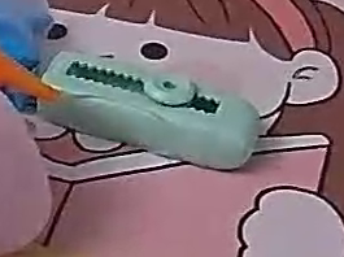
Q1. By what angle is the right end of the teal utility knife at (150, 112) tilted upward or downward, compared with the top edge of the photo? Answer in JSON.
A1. {"direction": "down", "degrees": 16}

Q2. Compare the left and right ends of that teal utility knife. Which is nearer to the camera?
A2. the right end

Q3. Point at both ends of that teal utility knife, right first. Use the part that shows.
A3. (261, 144) and (38, 81)

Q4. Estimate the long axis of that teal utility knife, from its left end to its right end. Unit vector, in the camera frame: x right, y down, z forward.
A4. (0.95, 0.26, -0.16)

